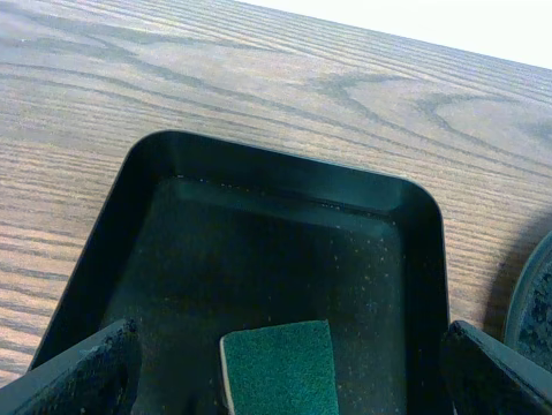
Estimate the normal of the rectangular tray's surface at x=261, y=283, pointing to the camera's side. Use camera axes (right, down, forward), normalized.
x=0.12, y=-0.51, z=-0.85
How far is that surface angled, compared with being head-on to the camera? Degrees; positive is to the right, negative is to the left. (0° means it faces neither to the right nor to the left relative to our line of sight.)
5
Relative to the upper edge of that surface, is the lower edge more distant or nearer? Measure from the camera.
nearer
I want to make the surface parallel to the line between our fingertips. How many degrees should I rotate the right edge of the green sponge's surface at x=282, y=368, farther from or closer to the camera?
turn it closer to the camera by 10°
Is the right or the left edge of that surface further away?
right
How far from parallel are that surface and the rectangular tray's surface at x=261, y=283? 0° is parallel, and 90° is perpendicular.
4°
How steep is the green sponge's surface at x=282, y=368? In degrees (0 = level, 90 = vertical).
5°
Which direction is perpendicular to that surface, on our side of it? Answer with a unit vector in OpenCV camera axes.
x=0.15, y=-0.45, z=-0.88
